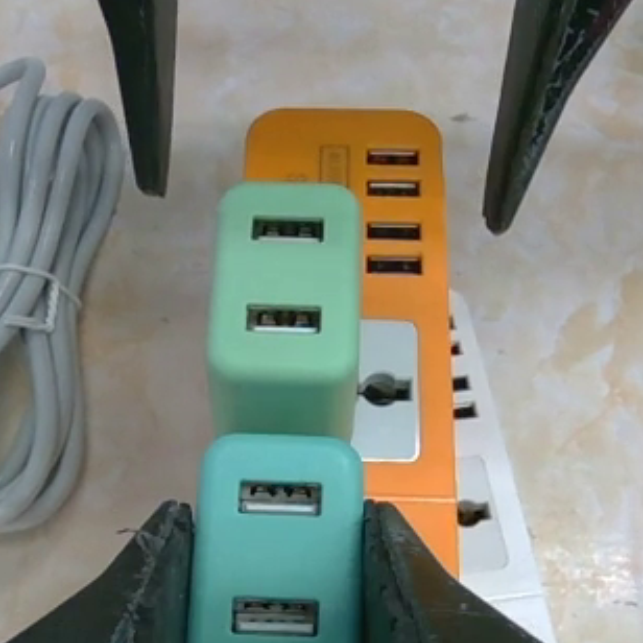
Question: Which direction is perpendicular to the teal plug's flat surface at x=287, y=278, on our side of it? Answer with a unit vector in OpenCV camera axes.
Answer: x=0.05, y=-0.49, z=-0.87

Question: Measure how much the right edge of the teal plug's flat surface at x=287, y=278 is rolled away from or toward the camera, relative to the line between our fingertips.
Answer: 0 deg

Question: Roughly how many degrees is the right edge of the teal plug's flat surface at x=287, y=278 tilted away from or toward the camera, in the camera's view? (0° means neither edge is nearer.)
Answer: Away by 1 deg

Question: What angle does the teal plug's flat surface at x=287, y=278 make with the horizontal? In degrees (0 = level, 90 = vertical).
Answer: 6 deg

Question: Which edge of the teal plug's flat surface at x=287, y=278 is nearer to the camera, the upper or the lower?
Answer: Lower

